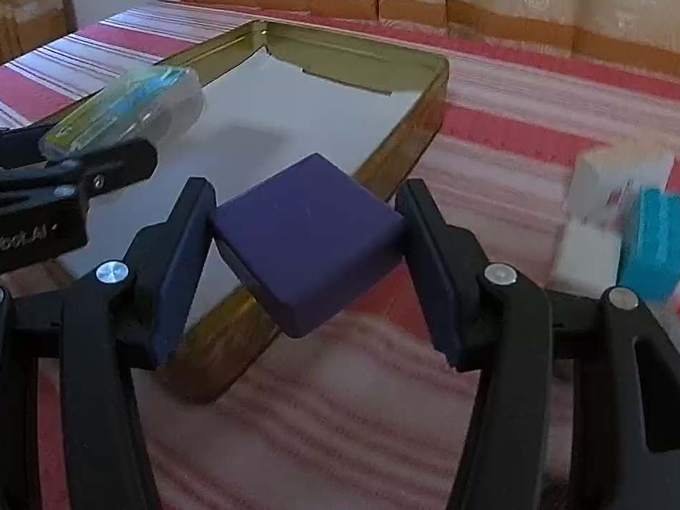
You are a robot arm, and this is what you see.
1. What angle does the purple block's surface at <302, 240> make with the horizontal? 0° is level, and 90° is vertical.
9 degrees
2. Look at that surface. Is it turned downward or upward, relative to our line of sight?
Up
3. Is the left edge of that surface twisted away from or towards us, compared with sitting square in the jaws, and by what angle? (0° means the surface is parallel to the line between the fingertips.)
Away by 5 degrees
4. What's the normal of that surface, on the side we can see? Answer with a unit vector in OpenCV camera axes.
x=-0.02, y=-0.54, z=-0.84
